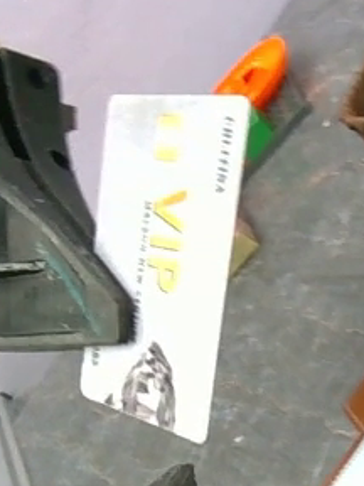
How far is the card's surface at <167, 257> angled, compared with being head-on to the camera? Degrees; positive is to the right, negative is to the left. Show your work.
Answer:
Normal (right, down, forward): x=-0.74, y=-0.08, z=-0.67
Result: -49
